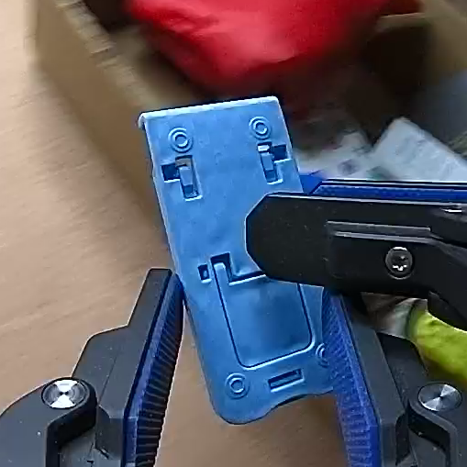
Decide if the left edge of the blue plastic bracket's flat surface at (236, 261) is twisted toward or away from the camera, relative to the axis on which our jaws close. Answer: Toward
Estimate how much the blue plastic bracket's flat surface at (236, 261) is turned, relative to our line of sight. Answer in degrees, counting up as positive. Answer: 7
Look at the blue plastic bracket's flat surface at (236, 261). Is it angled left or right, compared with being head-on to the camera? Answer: Right
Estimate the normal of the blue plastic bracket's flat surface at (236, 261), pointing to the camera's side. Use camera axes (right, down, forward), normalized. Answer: x=0.29, y=-0.16, z=-0.94
